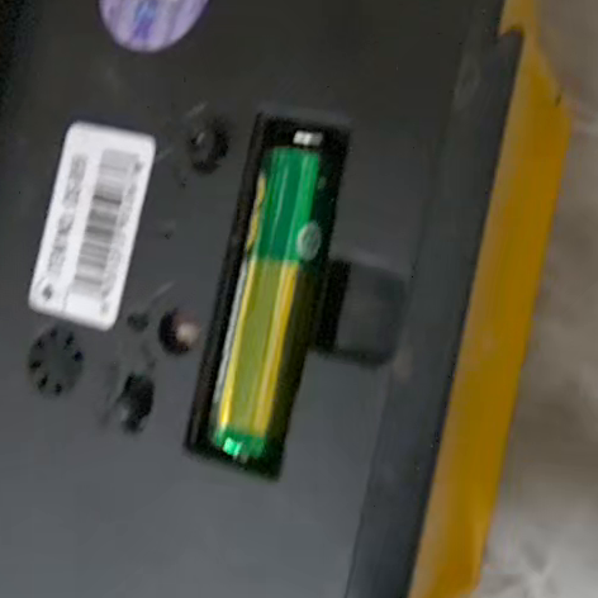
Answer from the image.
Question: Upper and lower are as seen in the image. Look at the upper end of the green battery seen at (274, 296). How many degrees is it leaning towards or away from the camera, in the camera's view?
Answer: Away by 2°.

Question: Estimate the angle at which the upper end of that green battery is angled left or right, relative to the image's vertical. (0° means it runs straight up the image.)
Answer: Right by 11°.

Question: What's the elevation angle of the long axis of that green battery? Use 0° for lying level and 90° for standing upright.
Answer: 2°.

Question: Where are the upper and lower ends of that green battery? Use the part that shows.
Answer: (306, 128) and (242, 466)

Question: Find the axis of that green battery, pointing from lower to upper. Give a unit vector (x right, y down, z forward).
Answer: [0.20, -0.98, 0.04]

